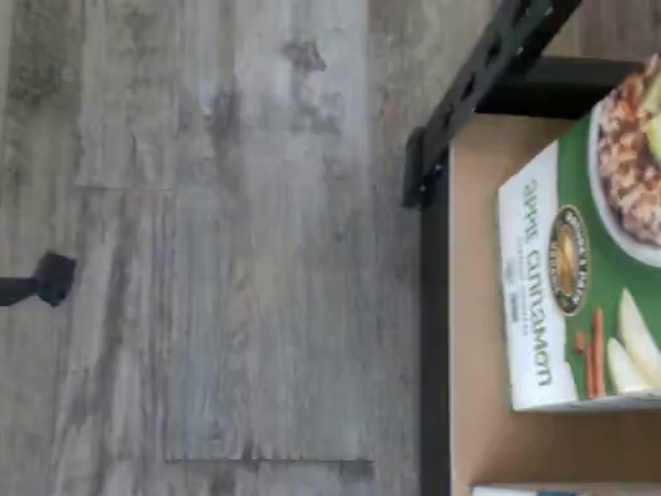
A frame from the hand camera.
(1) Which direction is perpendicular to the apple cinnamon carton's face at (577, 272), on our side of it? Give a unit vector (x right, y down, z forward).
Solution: [-0.98, -0.01, -0.18]
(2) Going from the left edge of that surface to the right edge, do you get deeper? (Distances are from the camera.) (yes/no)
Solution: no
